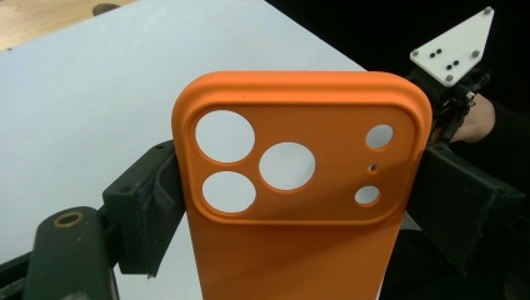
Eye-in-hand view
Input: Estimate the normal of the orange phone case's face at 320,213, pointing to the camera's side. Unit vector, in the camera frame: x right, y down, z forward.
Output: [-0.03, 0.43, -0.90]
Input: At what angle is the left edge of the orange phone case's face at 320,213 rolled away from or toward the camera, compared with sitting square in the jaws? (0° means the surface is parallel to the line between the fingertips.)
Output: 2° away from the camera.
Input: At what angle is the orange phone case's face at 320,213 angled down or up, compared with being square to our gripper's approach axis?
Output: 8° down.
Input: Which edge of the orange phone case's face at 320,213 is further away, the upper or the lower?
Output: The lower edge.
